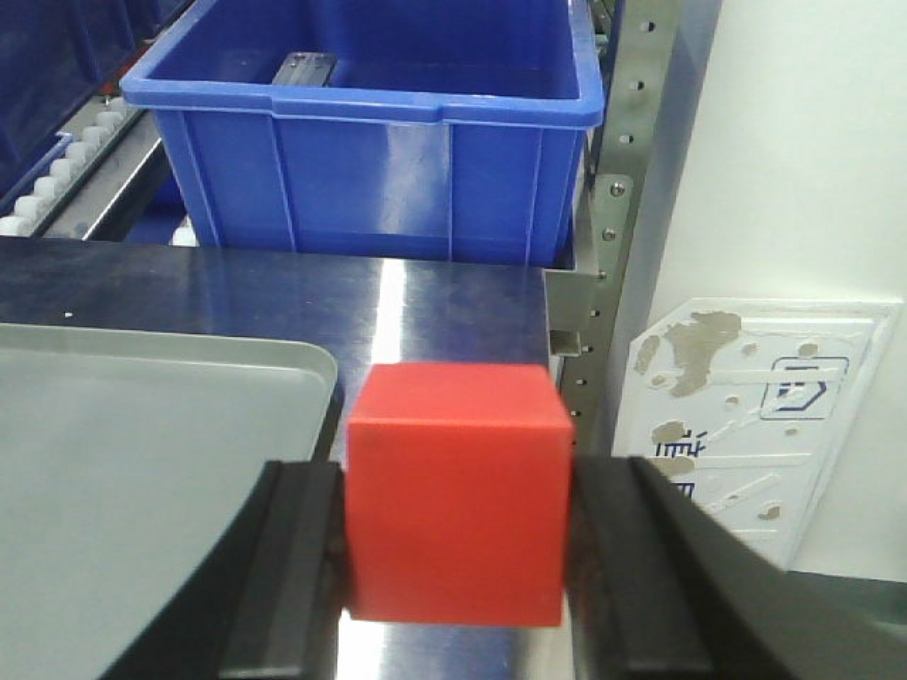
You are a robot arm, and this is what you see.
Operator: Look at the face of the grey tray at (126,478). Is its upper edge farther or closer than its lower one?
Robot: Farther
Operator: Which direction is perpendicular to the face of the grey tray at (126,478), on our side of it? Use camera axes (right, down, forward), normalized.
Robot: (0.03, -0.79, -0.62)
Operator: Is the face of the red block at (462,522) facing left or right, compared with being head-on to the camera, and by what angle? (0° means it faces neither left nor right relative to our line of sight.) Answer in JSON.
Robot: {"direction": "right", "degrees": 4}
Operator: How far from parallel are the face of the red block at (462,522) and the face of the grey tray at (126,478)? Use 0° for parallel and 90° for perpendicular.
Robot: 73 degrees
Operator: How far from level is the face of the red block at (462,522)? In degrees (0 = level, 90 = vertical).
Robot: 75 degrees
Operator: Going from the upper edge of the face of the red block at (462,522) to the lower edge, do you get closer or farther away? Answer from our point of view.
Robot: Farther away
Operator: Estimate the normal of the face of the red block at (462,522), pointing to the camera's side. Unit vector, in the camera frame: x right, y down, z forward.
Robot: (0.04, 0.36, -0.93)
